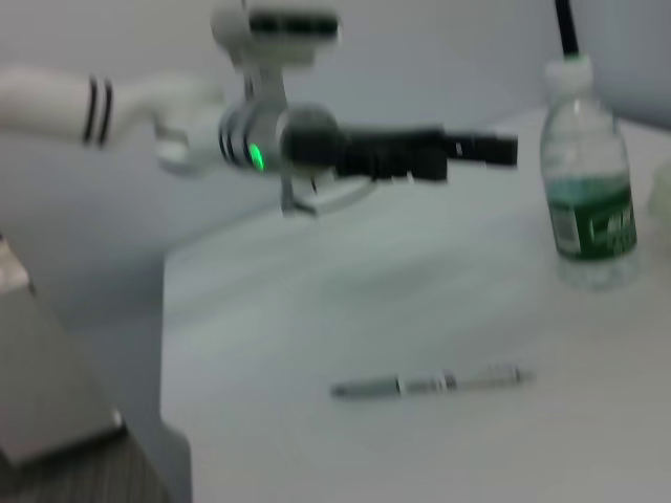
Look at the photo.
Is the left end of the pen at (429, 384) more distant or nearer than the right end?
More distant.
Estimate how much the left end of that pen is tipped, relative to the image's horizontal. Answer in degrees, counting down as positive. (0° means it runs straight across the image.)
5
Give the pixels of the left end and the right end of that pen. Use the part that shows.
(331, 393) and (531, 376)
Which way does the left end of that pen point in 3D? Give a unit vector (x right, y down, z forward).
[-0.94, 0.15, 0.31]
